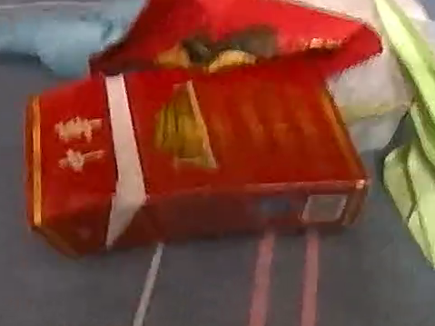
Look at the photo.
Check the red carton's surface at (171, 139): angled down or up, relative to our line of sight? up
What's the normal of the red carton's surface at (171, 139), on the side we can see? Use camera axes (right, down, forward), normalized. x=0.04, y=-0.66, z=-0.75
